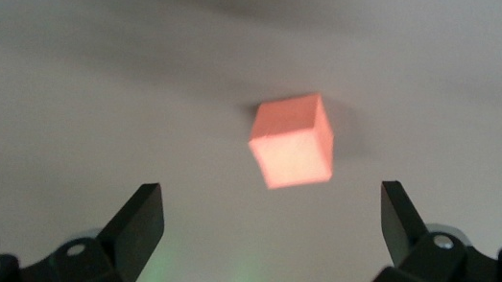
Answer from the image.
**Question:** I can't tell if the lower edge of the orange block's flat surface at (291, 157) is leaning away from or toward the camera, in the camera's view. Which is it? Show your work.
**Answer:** Normal (right, down, forward): [-0.19, 0.62, -0.76]
Result: away from the camera

